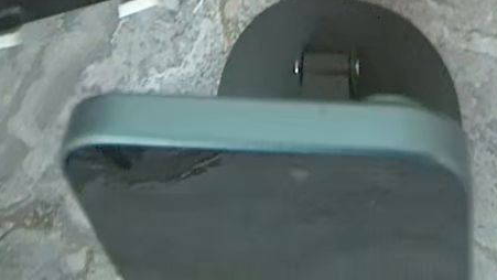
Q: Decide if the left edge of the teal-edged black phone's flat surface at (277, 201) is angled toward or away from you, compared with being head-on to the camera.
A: away
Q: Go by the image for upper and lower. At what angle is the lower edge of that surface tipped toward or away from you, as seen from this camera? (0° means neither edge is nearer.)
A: 66° away
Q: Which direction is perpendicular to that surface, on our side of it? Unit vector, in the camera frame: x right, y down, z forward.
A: (-0.14, 0.88, -0.45)
